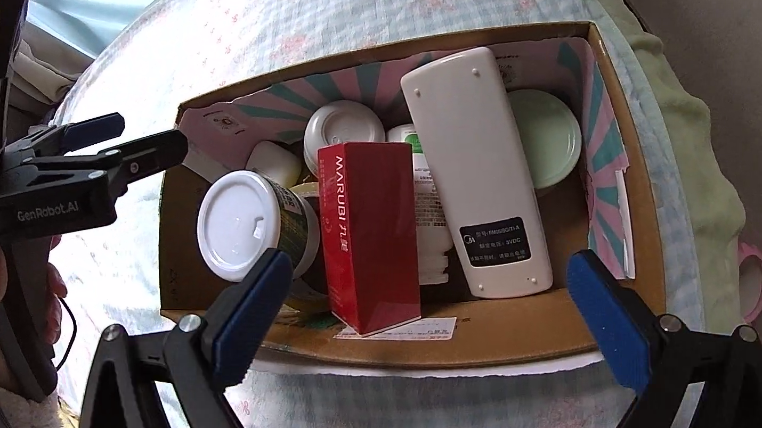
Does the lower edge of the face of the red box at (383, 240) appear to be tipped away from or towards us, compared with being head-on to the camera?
Away
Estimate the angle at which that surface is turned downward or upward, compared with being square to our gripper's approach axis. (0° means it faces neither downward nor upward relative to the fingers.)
18 deg up
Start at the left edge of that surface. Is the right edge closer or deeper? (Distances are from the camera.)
Deeper
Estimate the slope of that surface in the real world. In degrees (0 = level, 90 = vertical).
51 deg
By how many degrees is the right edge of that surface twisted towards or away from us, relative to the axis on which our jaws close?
37 deg away
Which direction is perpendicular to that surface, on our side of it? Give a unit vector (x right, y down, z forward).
(0.48, 0.10, -0.87)
